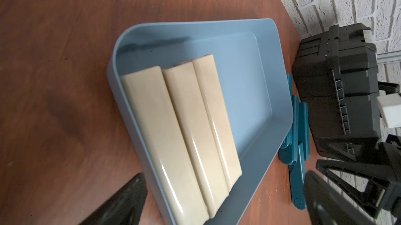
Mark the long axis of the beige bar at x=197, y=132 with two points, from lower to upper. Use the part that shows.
x=222, y=211 and x=176, y=65
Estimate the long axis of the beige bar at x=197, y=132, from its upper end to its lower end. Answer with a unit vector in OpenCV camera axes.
(0.30, 0.89, 0.33)
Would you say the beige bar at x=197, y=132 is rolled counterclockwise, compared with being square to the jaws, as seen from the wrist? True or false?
True.
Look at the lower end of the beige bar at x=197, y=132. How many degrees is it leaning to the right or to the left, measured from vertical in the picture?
Right by 18°.
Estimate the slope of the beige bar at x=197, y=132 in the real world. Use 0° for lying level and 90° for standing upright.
2°.
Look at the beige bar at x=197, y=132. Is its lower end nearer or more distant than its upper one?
More distant.
